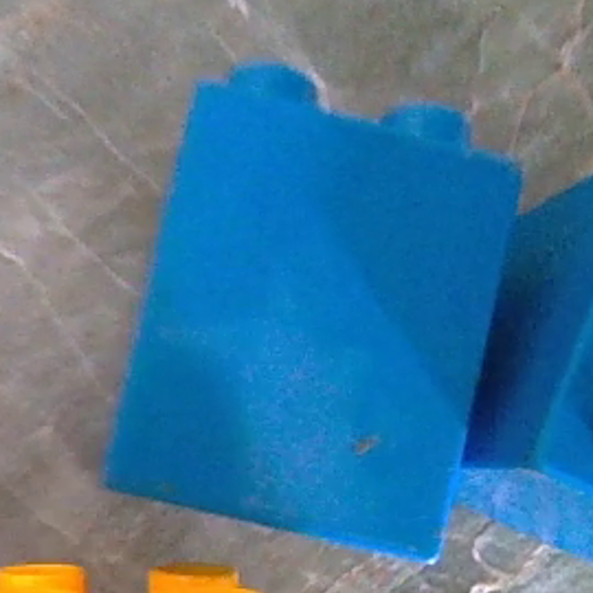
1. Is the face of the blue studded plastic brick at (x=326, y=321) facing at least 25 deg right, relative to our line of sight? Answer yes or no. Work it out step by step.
Normal (right, down, forward): (0.25, -0.20, -0.95)
Result: no
